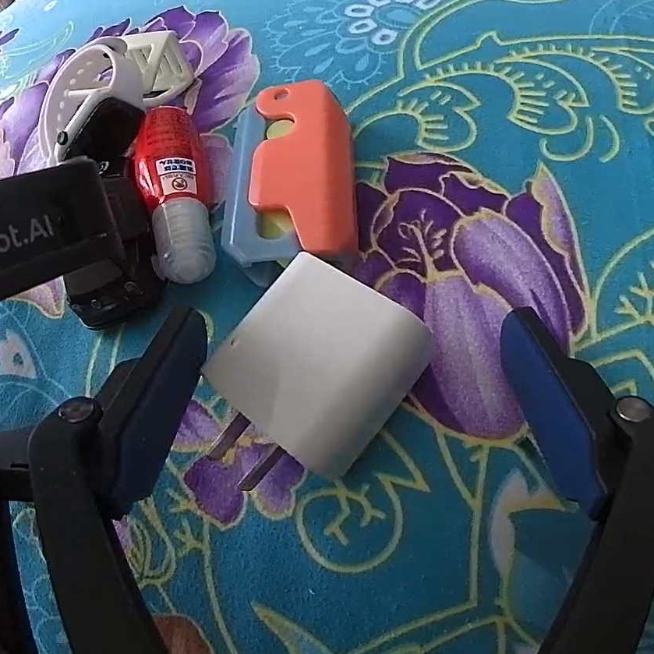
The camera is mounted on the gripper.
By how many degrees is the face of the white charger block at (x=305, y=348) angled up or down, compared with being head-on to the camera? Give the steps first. Normal (right, down, forward): x=-0.28, y=-0.33, z=-0.90
Result: 18° up
